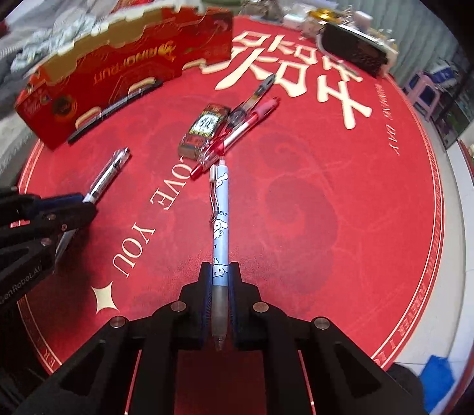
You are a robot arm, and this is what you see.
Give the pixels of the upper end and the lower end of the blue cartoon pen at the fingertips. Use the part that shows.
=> 219,157 and 221,350
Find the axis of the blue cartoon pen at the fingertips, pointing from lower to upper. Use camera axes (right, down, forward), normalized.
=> (-0.05, -0.88, 0.47)
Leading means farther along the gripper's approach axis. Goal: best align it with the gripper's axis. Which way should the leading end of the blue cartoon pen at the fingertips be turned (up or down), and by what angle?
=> turn it down by 50°
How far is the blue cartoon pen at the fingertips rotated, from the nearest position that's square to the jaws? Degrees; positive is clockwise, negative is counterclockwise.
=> -1
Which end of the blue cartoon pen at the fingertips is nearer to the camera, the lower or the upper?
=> lower
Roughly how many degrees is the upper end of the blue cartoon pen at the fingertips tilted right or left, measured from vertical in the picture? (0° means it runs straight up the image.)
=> 0°
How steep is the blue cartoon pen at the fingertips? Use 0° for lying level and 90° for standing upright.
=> 5°
